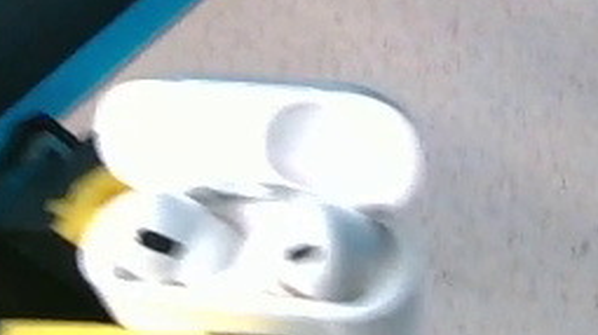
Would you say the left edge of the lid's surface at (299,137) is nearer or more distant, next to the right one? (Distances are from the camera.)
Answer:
More distant.
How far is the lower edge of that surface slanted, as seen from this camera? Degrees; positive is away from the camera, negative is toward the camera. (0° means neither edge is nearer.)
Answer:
13
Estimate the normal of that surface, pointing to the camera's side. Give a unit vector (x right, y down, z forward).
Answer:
x=-0.26, y=0.24, z=-0.93
